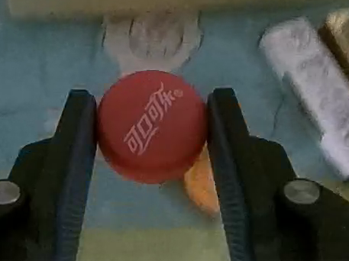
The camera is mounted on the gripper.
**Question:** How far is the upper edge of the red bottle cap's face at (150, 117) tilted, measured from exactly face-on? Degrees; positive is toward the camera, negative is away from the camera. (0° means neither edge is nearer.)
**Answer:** -21

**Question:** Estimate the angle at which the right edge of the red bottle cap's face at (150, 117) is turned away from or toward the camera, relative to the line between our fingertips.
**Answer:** Toward the camera by 4 degrees.

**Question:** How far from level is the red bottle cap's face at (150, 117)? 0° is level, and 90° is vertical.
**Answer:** 12 degrees.

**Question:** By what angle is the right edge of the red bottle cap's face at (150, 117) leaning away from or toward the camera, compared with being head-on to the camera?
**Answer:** Toward the camera by 3 degrees.

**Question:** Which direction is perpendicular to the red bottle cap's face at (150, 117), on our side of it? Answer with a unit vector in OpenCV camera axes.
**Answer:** [-0.01, -0.34, -0.94]

